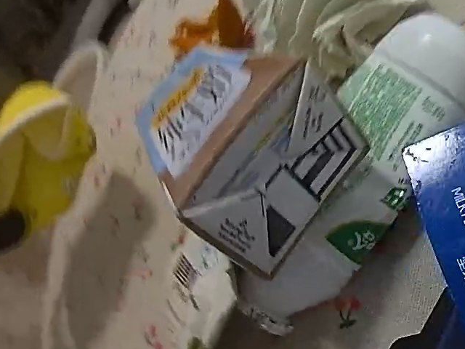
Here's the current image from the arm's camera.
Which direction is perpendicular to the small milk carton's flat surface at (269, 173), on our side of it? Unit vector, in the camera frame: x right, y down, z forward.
x=0.22, y=0.35, z=-0.91
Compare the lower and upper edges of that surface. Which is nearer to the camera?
The upper edge.
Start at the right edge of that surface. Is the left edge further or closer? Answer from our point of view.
Closer.
